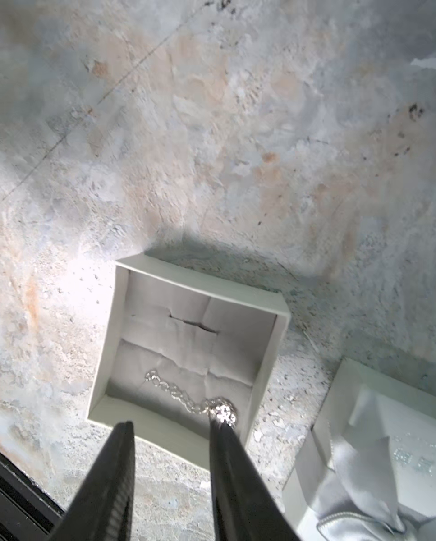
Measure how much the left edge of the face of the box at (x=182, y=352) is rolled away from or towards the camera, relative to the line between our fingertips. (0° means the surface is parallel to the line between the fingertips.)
13° away from the camera.
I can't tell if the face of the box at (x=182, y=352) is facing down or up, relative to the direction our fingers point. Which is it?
Up.
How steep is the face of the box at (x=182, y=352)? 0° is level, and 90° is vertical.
0°.
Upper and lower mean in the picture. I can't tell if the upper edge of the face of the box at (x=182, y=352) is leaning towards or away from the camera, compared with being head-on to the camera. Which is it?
Towards the camera.
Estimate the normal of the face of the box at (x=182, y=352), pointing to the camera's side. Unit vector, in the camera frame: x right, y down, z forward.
[-0.07, 0.13, -0.99]
